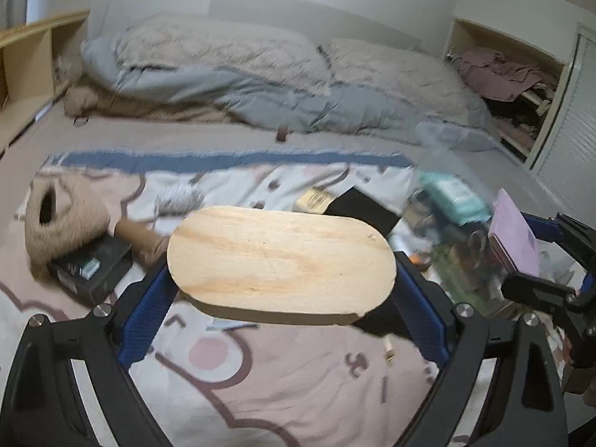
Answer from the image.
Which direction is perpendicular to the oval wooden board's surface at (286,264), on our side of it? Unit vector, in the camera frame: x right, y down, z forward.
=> x=0.12, y=-0.51, z=-0.85
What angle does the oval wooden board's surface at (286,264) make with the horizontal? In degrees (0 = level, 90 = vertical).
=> 16°.
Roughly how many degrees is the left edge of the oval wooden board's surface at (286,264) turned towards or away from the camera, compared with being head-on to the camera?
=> 5° towards the camera.
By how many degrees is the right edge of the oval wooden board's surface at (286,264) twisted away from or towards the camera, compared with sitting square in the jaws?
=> 3° away from the camera.
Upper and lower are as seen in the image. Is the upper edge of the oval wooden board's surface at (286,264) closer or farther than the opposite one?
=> Farther.
